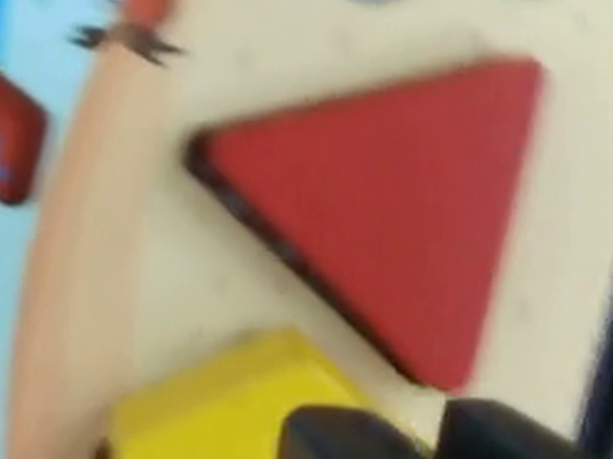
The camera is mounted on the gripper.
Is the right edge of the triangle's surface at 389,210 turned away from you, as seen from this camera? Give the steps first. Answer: Normal (right, down, forward): (0.20, 0.03, -0.98)
Result: yes
